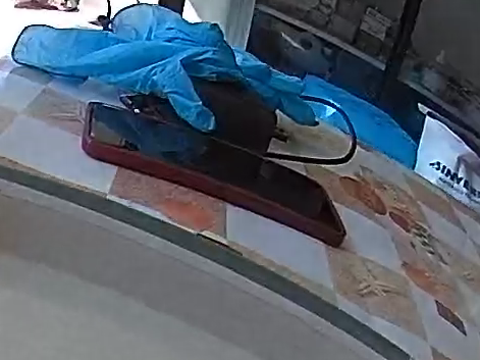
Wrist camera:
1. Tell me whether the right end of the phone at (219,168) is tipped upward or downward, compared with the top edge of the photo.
Down
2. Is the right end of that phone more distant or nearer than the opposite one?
More distant
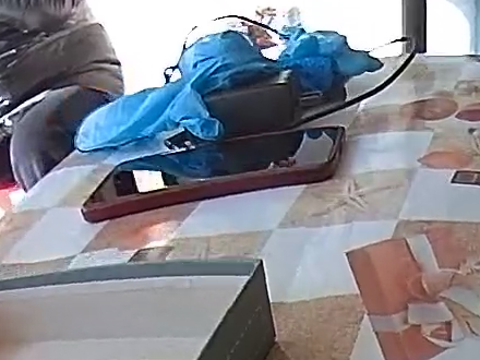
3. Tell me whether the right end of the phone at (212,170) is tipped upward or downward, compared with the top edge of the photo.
Up
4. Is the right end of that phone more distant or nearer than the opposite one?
Nearer
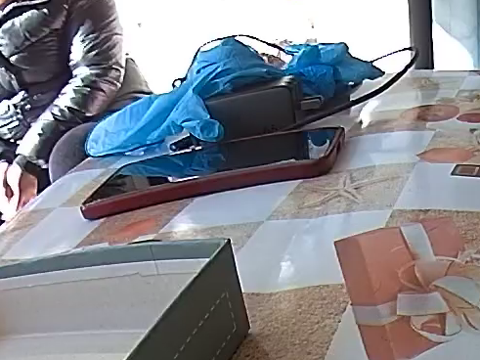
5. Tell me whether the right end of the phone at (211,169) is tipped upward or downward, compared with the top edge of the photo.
Up
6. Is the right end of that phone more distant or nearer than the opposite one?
Nearer
